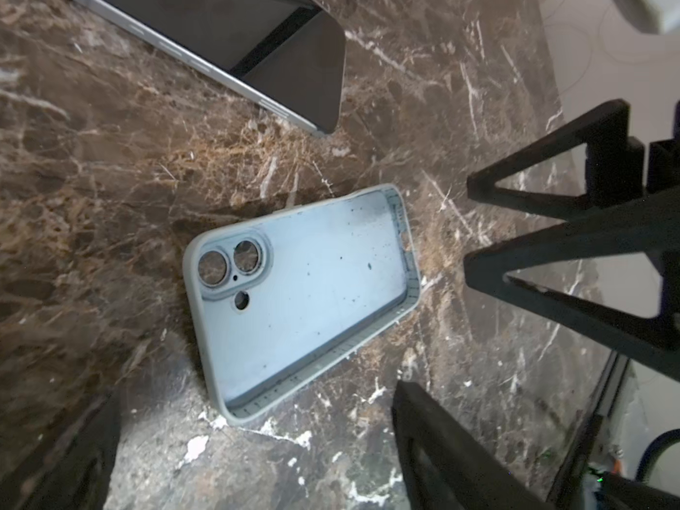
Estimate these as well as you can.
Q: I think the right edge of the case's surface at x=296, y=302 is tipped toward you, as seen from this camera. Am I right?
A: No
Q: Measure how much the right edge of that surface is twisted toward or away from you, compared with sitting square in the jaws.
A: 32 degrees away from me
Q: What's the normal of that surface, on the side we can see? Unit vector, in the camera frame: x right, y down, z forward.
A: [0.74, -0.04, -0.68]
